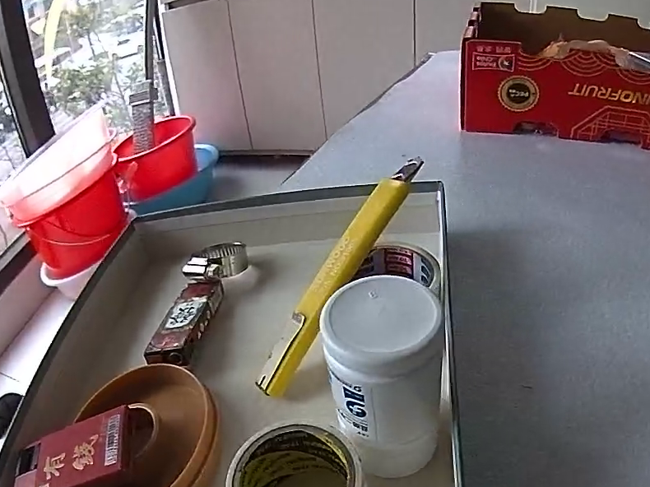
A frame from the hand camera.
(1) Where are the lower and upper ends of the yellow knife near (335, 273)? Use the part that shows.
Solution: (263, 393) and (416, 158)
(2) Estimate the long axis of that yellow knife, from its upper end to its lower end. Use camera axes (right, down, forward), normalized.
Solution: x=-0.55, y=0.83, z=-0.14
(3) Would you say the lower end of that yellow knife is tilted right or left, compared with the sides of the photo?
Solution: left
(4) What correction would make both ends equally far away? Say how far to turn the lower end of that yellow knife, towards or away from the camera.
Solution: turn it away from the camera by 7°
